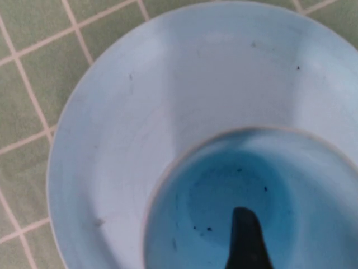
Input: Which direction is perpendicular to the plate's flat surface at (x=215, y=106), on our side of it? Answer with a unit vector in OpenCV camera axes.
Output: [-0.04, -0.02, -1.00]
